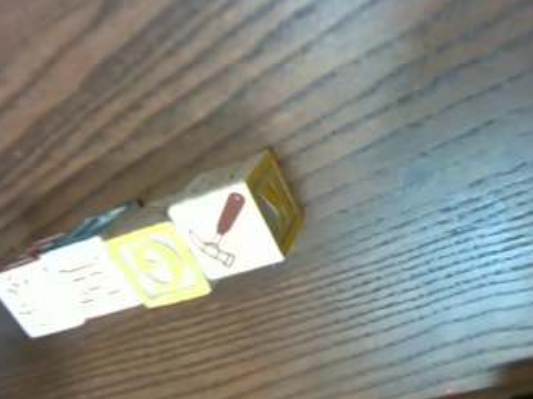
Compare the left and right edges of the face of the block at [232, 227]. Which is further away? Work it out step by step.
Normal (right, down, forward): x=-0.25, y=0.43, z=-0.87
Result: Left

